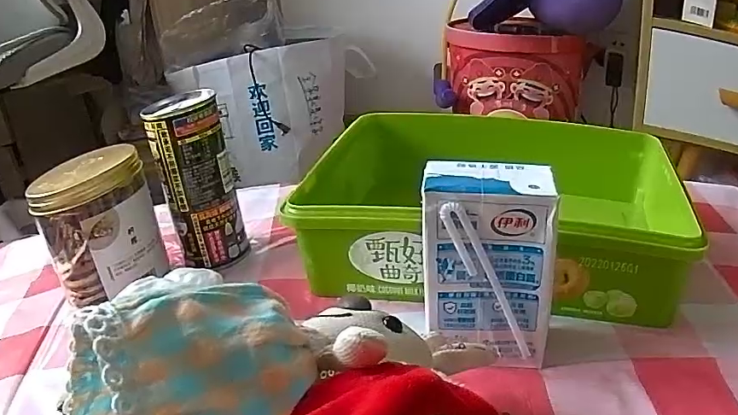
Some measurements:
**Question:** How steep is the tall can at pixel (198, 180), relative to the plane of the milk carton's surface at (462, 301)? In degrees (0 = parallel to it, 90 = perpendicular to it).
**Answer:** 2 degrees

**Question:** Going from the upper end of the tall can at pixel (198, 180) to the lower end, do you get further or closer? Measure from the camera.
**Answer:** further

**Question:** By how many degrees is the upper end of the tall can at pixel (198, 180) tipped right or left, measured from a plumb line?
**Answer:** 1 degree left

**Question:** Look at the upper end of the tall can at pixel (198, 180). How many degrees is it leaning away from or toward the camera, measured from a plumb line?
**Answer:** 0 degrees

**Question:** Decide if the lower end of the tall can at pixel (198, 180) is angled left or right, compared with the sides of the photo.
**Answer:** right

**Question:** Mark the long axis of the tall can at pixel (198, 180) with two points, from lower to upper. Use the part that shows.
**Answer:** (222, 266) and (176, 94)

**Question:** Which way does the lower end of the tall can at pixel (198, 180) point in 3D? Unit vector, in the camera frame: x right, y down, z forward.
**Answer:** (0.11, 0.90, 0.42)

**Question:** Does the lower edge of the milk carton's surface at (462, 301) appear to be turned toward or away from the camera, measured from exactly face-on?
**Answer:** away from the camera

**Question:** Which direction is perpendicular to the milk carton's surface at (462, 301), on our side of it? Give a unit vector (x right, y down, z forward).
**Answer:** (-0.10, 0.40, -0.91)

